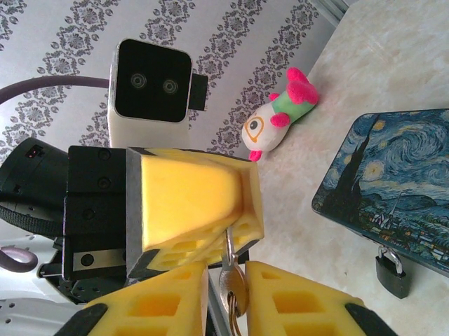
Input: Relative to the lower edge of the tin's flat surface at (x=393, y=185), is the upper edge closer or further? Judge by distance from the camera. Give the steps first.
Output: Normal (right, down, forward): (-0.82, -0.46, -0.34)
Result: further
